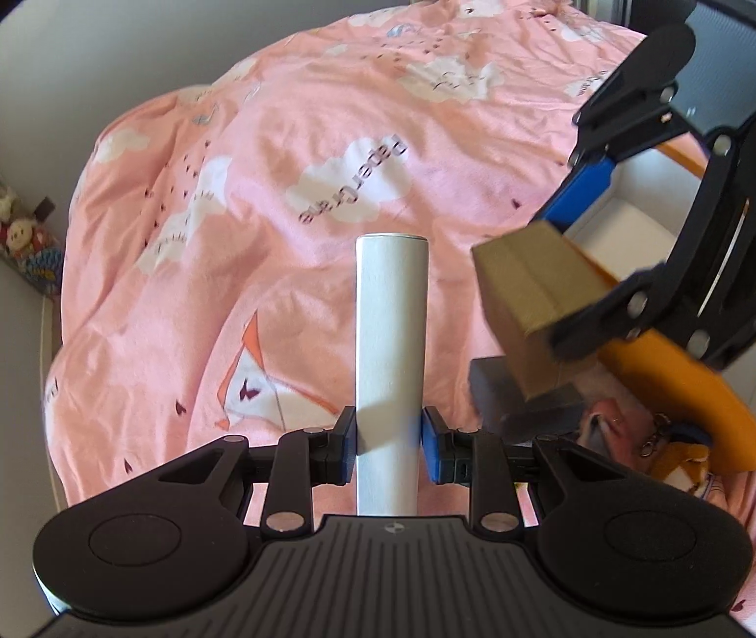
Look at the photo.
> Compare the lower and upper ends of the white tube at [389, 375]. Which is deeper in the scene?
Lower.
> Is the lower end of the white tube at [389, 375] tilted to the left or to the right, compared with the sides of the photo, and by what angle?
Left by 2 degrees.
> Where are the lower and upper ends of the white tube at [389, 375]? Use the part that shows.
[384, 516] and [395, 233]
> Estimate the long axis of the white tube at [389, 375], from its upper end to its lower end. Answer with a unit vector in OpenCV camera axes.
(-0.03, 0.99, 0.11)
